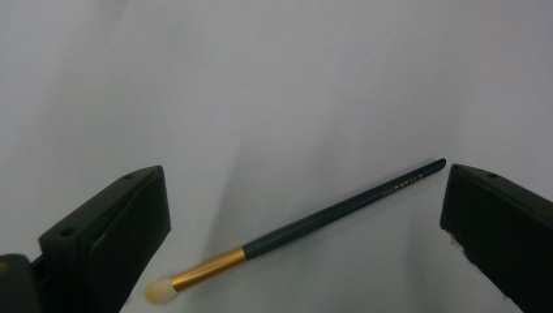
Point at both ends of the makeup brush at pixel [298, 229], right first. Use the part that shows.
[446, 162] and [145, 297]
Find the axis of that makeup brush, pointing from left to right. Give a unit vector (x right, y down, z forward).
x=0.92, y=-0.39, z=0.08
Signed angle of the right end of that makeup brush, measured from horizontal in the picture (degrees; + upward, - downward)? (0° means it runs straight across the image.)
24
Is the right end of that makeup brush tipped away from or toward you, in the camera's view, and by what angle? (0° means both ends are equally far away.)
4 degrees away
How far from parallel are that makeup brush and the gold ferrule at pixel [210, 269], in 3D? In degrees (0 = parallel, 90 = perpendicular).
5 degrees
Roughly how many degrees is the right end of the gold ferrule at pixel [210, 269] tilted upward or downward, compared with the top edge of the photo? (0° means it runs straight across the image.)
25 degrees up
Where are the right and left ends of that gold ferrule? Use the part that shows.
[244, 253] and [173, 286]
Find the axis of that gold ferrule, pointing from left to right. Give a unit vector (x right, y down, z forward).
x=0.90, y=-0.43, z=0.00
